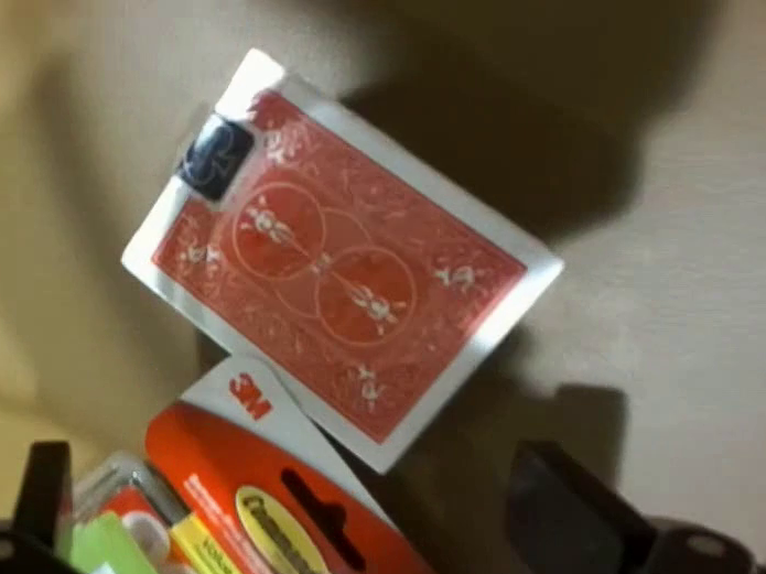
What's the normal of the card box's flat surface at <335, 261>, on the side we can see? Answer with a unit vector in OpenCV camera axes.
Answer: [-0.17, 0.01, -0.99]
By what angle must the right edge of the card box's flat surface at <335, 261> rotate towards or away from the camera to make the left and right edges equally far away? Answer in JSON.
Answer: {"turn": "away", "degrees": 13}
